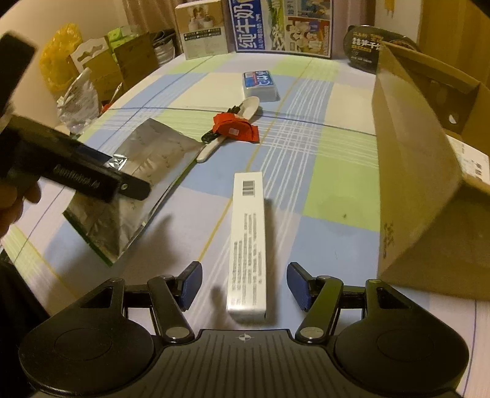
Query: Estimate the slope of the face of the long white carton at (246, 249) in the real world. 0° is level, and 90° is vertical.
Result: 1°
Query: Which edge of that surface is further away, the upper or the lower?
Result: the upper edge
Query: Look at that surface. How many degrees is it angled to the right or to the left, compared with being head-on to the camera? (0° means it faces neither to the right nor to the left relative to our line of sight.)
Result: to the left by 6°
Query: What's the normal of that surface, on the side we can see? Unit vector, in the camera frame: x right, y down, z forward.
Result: [-0.11, -0.63, -0.77]
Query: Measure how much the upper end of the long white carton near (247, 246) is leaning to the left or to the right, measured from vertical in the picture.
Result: to the right by 1°
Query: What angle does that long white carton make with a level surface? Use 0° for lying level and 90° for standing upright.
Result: 1°
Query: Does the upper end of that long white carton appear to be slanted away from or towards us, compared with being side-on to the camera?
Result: away from us
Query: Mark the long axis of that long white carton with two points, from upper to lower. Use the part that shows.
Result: (248, 171) and (246, 320)
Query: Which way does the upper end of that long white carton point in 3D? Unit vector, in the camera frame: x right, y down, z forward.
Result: [0.02, -0.78, 0.63]
